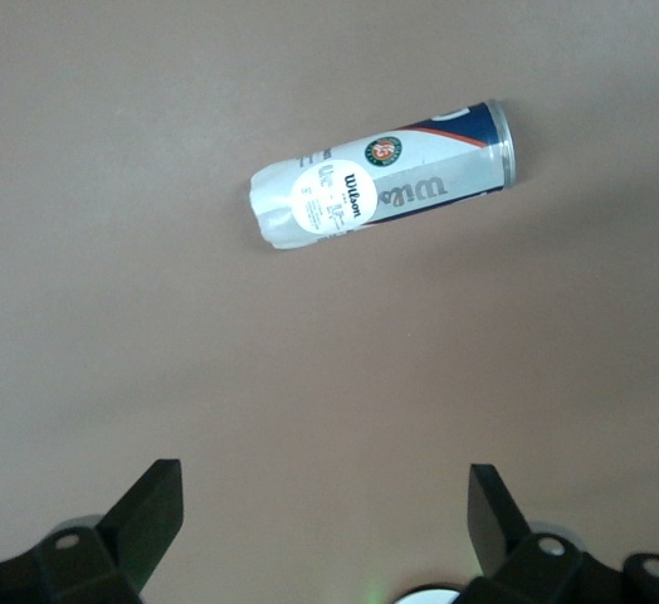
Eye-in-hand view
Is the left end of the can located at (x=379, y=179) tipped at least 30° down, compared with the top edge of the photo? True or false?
False.

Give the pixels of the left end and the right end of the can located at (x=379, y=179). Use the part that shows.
(x=254, y=217) and (x=511, y=139)

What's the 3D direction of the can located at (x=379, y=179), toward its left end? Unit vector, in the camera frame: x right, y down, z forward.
[-0.95, 0.26, 0.18]

